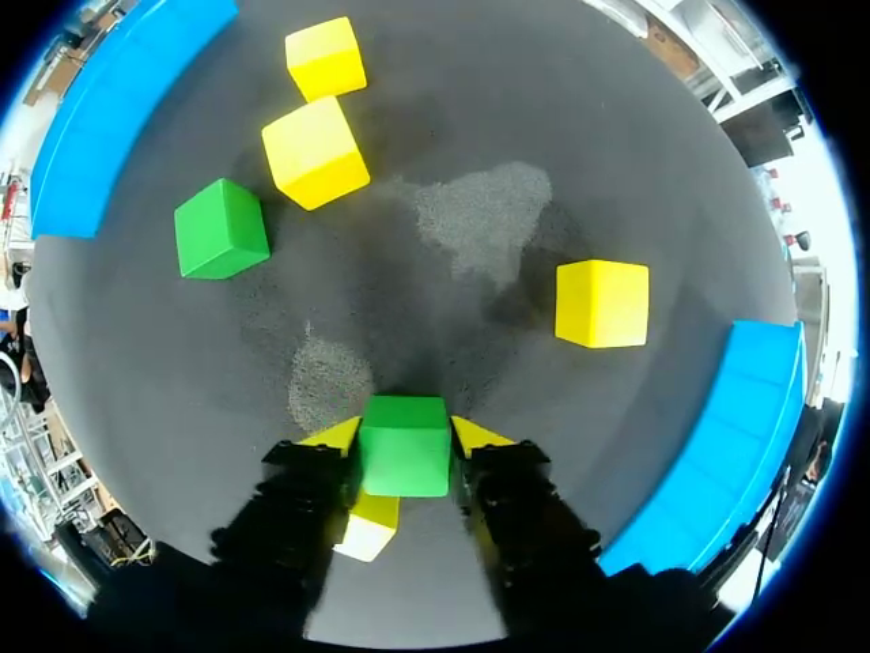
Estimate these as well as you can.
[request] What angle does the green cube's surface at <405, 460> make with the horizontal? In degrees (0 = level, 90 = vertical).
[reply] 2°
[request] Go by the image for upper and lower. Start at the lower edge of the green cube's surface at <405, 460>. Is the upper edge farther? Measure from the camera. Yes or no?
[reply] No
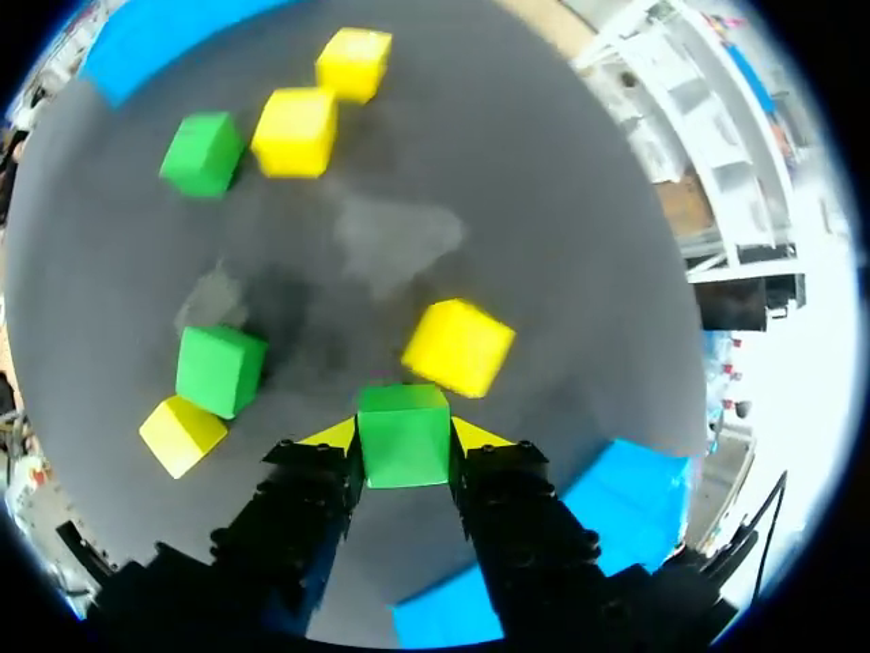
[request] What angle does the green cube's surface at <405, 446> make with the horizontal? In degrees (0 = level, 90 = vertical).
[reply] 5°
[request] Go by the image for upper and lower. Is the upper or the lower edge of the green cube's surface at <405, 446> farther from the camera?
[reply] The lower edge
